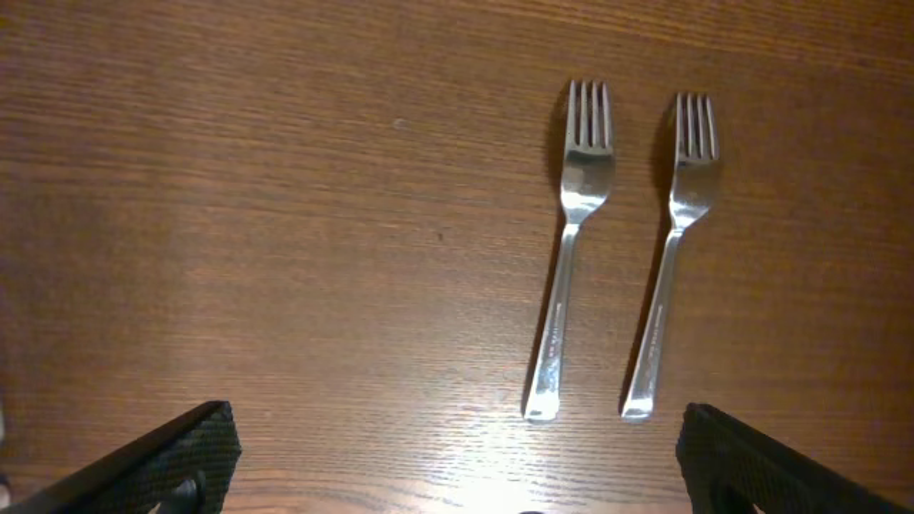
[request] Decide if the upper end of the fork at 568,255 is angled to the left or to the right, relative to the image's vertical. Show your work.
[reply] Ends: upper 600,83; lower 536,422
Result: right
